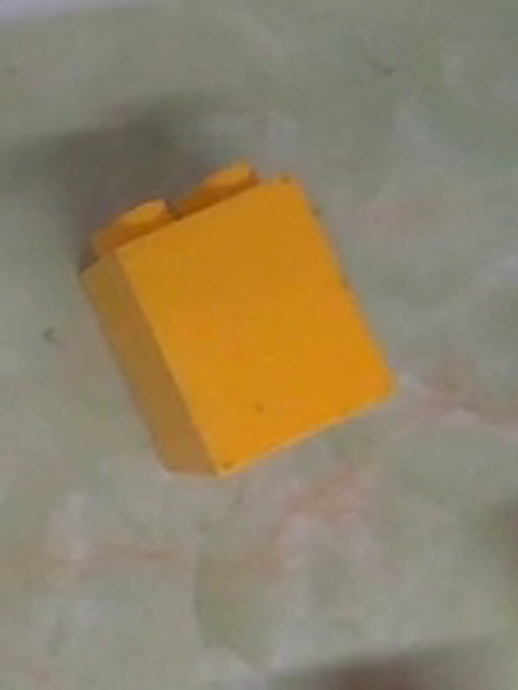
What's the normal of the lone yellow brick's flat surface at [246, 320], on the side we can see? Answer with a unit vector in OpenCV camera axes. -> (0.29, -0.08, -0.95)
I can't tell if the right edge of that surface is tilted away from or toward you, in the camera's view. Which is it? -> Away from me.
